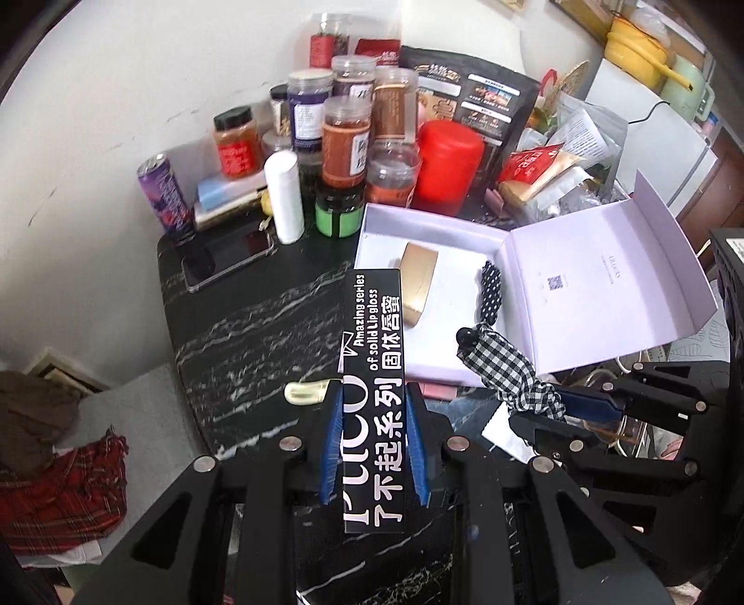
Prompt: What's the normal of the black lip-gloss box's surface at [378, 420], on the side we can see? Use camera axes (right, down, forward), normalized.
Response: (0.03, -0.35, -0.93)

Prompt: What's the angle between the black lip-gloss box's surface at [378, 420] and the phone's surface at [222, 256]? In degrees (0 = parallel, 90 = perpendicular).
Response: 11°

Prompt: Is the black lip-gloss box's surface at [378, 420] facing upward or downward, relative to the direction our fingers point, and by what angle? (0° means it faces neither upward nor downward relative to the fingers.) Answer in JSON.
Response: {"direction": "up", "degrees": 34}

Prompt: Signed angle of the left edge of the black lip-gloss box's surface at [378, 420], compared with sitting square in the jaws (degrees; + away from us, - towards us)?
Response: -1

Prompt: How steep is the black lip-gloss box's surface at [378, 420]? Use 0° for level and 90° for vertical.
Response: 10°

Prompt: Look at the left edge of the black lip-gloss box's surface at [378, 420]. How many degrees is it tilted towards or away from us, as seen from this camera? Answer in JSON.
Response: {"direction": "towards", "degrees": 3}

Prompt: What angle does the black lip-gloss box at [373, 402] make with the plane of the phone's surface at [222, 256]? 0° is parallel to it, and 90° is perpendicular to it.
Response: 10°

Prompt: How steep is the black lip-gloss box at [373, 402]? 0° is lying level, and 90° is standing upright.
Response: 9°

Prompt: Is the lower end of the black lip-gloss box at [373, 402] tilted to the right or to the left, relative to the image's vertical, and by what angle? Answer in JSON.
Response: {"direction": "none", "degrees": 0}

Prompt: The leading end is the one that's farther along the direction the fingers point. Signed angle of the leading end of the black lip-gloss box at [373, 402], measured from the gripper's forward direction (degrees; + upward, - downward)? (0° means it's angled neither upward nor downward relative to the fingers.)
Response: 56

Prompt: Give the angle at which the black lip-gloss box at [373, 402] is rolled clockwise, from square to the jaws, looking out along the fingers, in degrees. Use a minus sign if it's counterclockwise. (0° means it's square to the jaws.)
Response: 0

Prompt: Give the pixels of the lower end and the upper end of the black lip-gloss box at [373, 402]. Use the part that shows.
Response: [373, 533] and [373, 269]

